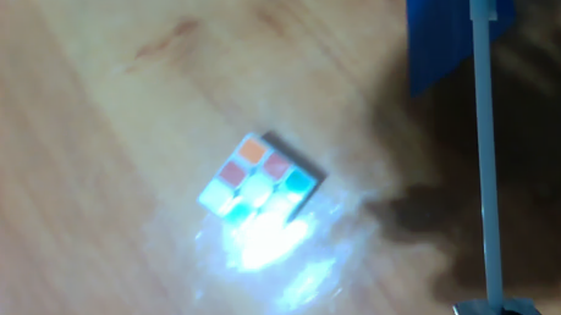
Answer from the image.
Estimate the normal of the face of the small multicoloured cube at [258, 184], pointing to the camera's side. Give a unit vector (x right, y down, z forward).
x=-0.09, y=-0.03, z=-1.00
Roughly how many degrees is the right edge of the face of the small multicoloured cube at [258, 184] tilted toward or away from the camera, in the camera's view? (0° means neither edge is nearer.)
7° toward
